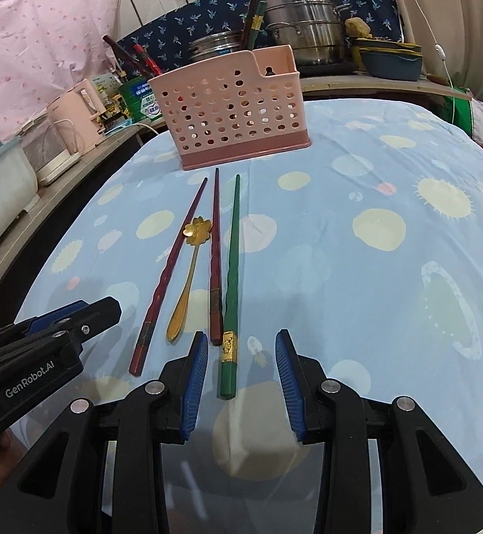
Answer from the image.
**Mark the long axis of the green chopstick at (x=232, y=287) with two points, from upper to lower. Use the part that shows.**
(x=238, y=174) and (x=227, y=400)

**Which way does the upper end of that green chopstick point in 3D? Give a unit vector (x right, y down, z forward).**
[0.02, -0.72, 0.69]

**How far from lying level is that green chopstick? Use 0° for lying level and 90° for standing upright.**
1°

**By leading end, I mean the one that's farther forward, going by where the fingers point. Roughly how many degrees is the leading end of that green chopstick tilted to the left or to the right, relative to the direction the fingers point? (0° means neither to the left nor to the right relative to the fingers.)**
1° right

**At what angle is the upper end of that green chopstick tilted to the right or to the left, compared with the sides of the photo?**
3° right

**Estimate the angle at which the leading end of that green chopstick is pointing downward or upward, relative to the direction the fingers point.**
34° up

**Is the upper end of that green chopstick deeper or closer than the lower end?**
Deeper

